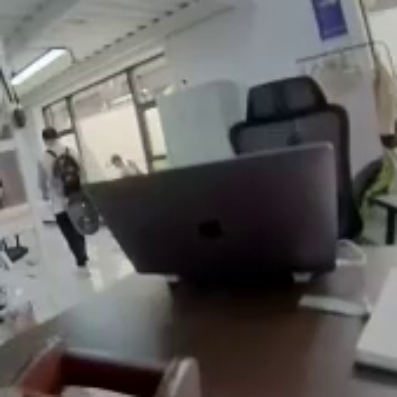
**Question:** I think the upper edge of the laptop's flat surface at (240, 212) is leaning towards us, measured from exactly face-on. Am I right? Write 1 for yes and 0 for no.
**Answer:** 1

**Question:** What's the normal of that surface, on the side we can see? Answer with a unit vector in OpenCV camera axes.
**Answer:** [-0.12, 0.74, -0.66]

